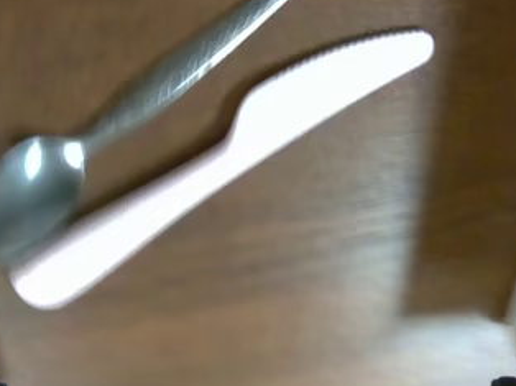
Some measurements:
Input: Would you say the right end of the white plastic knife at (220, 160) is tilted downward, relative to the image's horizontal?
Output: no
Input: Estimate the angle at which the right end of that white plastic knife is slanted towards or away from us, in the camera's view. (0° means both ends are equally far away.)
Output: 5° towards us
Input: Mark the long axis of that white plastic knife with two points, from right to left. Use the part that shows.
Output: (419, 19) and (23, 300)
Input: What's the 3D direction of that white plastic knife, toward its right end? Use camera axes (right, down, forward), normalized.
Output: (0.82, -0.57, -0.04)
